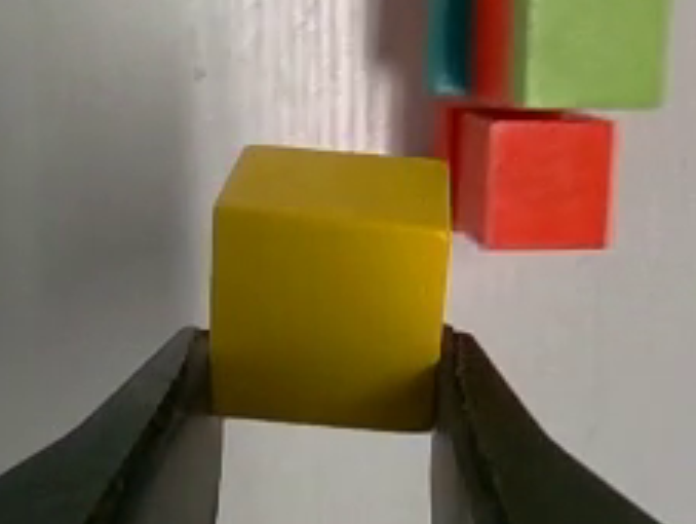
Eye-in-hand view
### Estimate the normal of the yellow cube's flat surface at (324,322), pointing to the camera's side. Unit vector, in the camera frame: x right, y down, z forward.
x=-0.09, y=0.37, z=-0.93

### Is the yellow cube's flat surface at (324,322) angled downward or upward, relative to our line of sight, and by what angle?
24 deg down

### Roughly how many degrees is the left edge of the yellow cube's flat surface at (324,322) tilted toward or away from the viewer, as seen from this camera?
7 deg away

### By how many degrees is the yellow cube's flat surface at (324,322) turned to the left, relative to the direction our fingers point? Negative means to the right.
4

